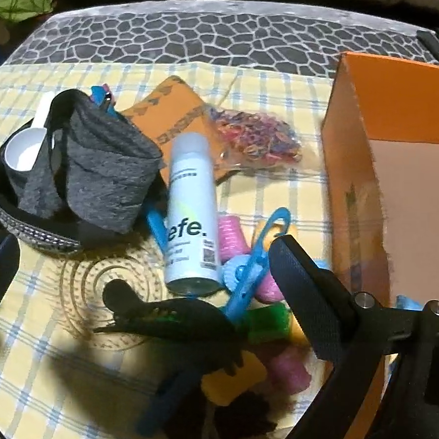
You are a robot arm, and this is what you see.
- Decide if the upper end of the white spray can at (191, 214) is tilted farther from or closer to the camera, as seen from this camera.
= Farther.
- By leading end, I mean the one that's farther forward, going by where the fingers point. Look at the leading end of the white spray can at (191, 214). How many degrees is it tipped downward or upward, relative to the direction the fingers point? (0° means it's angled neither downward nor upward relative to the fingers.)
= Up by 30°.
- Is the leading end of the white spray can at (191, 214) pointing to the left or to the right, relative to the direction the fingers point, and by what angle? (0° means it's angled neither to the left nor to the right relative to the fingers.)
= Right by 5°.
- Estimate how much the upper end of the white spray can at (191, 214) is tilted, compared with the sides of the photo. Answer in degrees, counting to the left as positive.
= 1
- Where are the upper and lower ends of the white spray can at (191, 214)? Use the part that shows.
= (188, 132) and (192, 296)
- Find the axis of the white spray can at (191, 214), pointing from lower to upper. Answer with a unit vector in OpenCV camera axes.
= x=-0.08, y=-0.85, z=0.52
